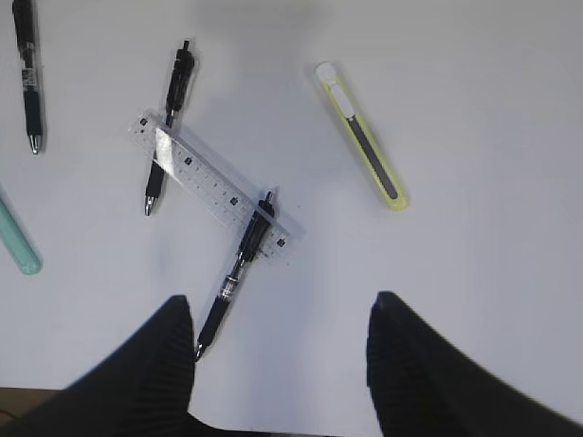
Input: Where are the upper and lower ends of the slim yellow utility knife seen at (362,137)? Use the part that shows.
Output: (320,63) and (403,209)
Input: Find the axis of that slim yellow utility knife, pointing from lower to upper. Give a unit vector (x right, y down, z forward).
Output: x=-0.49, y=-0.87, z=0.02
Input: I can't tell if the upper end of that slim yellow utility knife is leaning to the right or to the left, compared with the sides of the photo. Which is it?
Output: To the left
